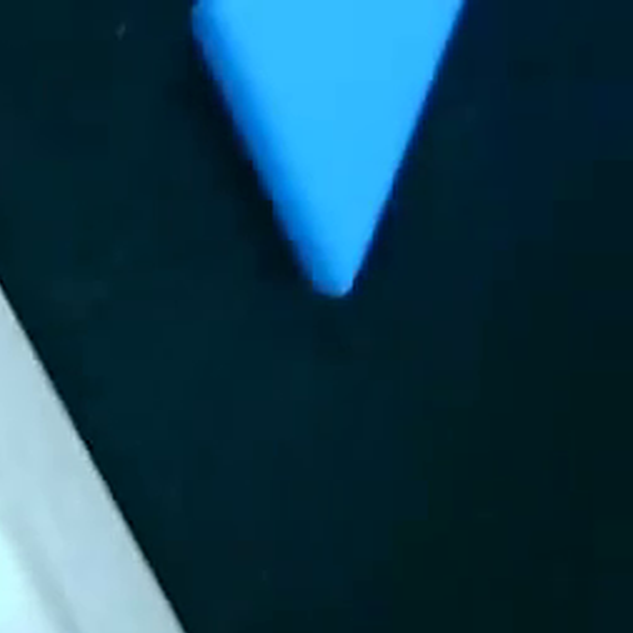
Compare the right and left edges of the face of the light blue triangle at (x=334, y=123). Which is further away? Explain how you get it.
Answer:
Normal (right, down, forward): [0.47, 0.16, -0.87]
Result: The right edge.
